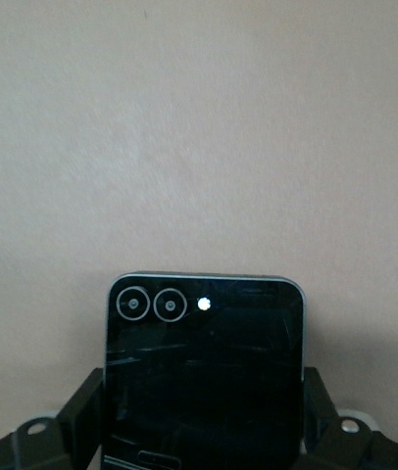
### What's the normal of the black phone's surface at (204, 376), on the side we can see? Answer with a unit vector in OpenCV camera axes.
x=-0.08, y=-0.10, z=-0.99

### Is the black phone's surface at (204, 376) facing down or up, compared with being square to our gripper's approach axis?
Up

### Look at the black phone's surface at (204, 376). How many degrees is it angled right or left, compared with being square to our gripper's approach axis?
0°

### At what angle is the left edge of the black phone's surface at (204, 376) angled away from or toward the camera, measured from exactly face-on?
3° away from the camera

